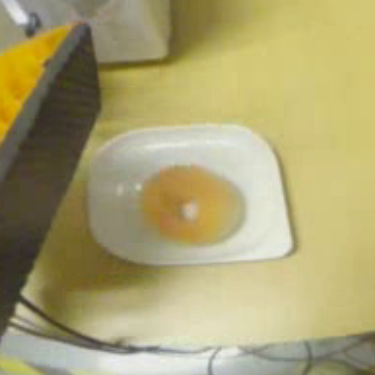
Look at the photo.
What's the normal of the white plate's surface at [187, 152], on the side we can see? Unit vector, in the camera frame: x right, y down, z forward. (-0.23, -0.28, -0.93)
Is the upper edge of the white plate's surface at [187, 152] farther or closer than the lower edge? farther
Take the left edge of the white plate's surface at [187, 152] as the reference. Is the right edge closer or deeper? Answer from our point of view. closer
